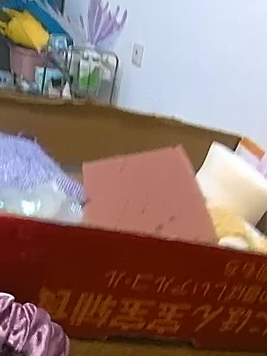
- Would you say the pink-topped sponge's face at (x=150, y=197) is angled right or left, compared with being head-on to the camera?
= Left
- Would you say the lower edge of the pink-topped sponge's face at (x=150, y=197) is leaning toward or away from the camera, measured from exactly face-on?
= Toward
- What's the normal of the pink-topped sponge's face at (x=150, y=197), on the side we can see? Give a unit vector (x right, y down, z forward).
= x=-0.15, y=-0.85, z=-0.51
